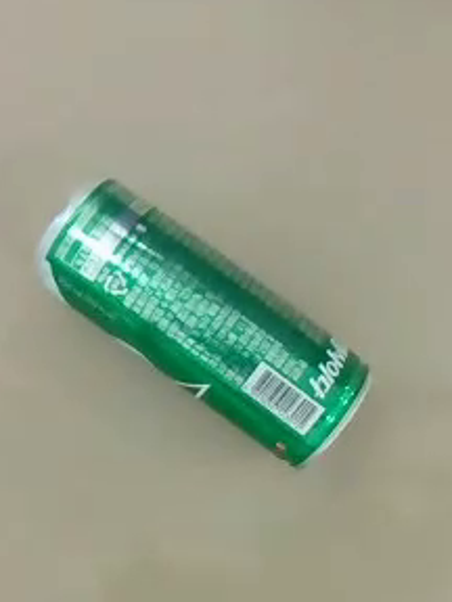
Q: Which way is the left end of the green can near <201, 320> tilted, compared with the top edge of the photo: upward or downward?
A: upward
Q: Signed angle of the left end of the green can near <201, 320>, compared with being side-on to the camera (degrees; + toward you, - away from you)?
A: 0
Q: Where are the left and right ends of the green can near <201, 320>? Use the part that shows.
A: <59, 214> and <340, 431>
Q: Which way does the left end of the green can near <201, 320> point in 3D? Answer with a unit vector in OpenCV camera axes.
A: (-0.79, -0.61, -0.01)
